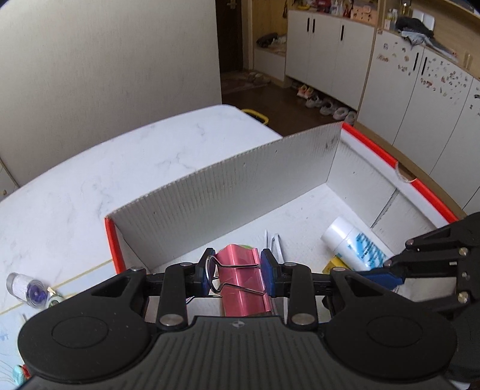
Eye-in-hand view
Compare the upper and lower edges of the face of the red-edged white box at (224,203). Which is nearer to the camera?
The upper edge.

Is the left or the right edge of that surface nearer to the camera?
The left edge.

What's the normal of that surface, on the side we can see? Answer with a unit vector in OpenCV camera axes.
(0.52, 0.60, -0.61)

